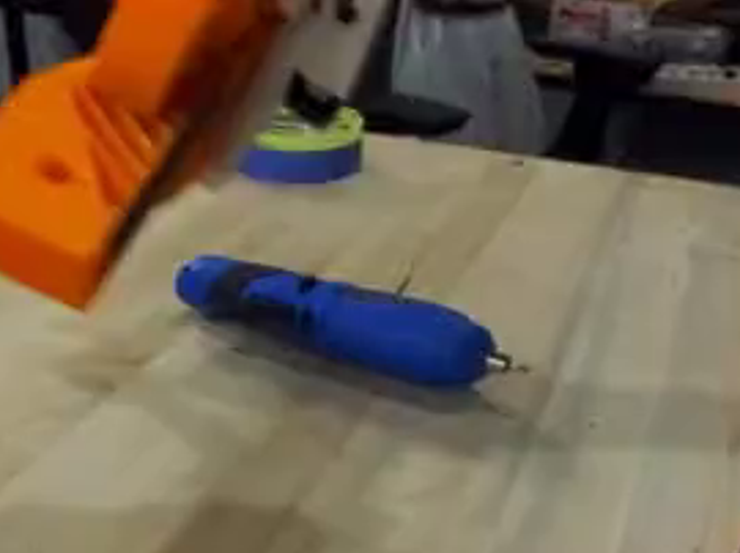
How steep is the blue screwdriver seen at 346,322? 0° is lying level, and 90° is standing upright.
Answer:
1°
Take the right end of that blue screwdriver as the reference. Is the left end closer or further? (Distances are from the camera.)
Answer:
further
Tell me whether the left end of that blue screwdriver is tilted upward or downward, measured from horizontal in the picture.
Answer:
upward
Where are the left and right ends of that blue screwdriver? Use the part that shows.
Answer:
177,274 and 515,371
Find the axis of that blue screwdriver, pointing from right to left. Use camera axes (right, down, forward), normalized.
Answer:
x=-0.87, y=-0.23, z=0.43
